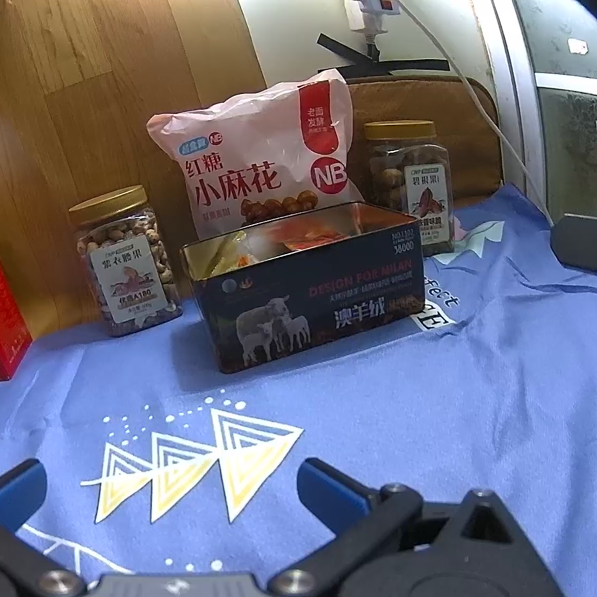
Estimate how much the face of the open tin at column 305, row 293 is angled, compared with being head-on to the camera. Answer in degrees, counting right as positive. 22
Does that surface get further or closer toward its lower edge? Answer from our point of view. further
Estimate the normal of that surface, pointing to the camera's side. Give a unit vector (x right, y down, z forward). (0.35, 0.32, -0.88)
